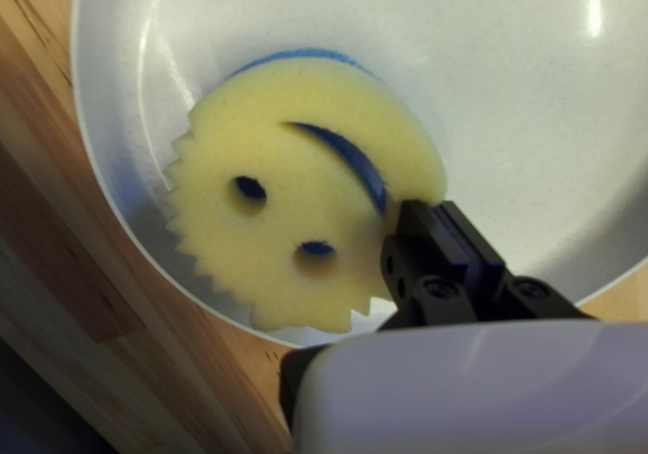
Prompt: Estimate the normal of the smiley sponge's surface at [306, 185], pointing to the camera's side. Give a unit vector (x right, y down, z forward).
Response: [-0.03, 0.51, -0.86]

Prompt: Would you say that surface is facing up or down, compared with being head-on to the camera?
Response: down

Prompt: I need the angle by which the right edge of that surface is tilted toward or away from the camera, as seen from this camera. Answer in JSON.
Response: {"direction": "toward", "degrees": 4}

